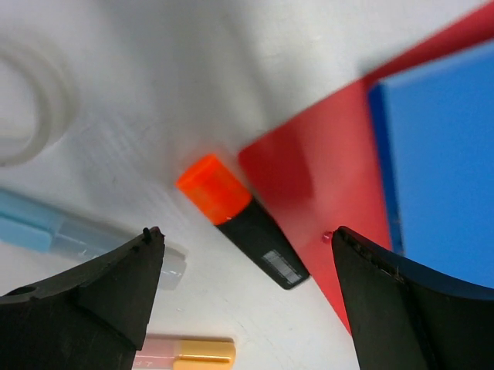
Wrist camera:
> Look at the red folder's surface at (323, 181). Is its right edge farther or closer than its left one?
farther
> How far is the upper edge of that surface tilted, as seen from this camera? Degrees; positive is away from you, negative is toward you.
-24
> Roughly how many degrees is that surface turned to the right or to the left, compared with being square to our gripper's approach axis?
5° right
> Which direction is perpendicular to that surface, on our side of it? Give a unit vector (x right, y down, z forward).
(0.08, 0.40, -0.91)
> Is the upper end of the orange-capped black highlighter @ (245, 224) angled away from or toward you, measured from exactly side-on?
toward
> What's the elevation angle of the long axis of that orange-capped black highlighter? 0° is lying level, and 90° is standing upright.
1°
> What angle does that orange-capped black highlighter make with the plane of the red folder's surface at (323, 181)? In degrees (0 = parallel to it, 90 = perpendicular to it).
3°
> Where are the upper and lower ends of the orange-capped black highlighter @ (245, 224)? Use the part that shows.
(192, 164) and (301, 285)
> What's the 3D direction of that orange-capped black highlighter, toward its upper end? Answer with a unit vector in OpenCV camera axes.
(-0.58, -0.70, -0.42)
